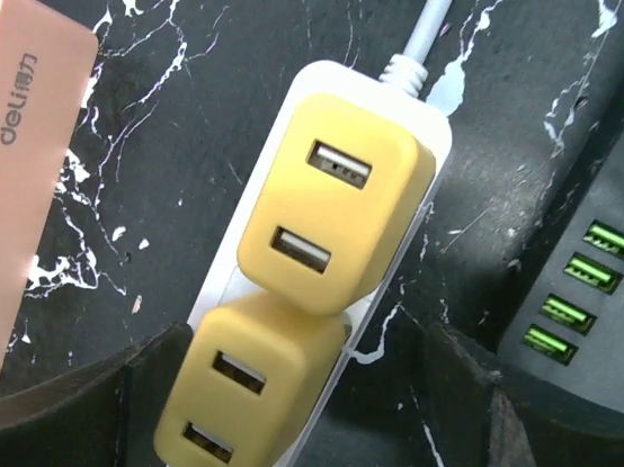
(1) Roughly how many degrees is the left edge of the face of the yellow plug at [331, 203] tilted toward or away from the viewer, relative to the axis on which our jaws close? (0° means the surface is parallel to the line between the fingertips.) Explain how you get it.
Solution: Normal (right, down, forward): (-0.30, 0.05, -0.95)
Line between the fingertips: (1.00, -0.01, -0.03)
Result: 16° away.
